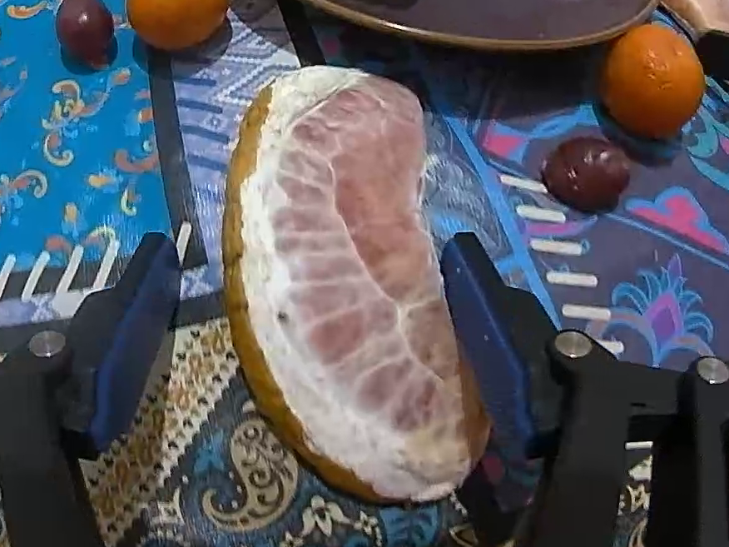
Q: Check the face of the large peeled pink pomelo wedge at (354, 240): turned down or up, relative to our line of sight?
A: Up.
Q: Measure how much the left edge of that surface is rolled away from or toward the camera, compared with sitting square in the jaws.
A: Toward the camera by 15 deg.
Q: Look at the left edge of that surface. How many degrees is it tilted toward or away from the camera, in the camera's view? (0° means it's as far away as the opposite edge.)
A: Toward the camera by 21 deg.
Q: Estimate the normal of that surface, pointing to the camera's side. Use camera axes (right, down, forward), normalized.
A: x=0.36, y=-0.29, z=-0.89
